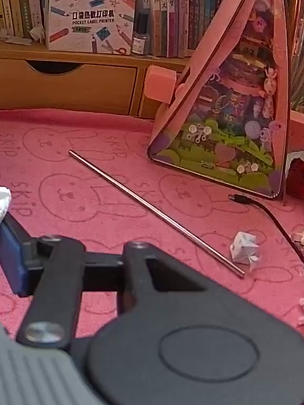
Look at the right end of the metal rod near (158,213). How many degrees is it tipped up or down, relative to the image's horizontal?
Down by 35 deg
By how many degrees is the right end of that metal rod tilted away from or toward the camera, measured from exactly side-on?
Toward the camera by 20 deg
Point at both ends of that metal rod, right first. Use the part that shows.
(244,275) and (68,151)
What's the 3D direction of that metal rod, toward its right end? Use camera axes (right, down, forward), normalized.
x=0.78, y=0.52, z=-0.35
